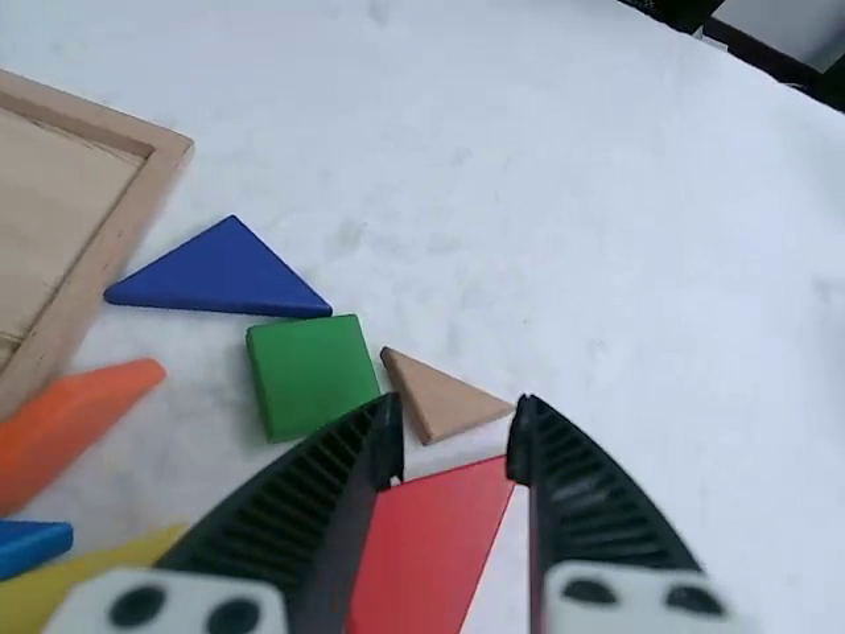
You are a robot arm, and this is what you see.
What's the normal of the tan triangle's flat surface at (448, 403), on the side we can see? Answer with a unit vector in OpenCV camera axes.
(0.37, -0.32, -0.87)
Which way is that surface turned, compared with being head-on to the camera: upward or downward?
Up
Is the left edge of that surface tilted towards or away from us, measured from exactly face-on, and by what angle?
25 degrees towards
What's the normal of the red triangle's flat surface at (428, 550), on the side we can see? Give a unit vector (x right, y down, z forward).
(0.29, -0.42, -0.86)
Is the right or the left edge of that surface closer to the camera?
Left
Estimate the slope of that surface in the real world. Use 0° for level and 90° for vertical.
3 degrees
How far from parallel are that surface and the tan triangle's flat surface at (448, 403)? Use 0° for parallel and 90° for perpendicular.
7 degrees
